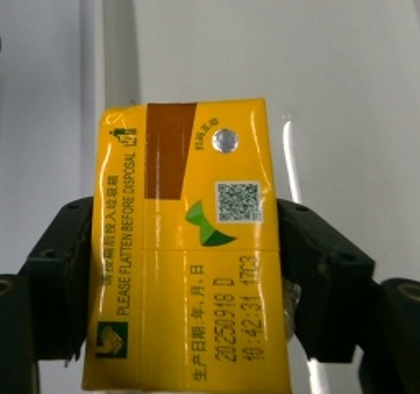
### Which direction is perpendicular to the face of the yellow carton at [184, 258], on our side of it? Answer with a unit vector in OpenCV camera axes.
(0.06, -0.30, -0.95)

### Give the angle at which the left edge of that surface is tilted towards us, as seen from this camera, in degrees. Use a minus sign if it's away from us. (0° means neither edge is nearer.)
0

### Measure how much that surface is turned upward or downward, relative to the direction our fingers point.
36° up

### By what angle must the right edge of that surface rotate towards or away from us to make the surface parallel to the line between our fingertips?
turn it 6° away from us

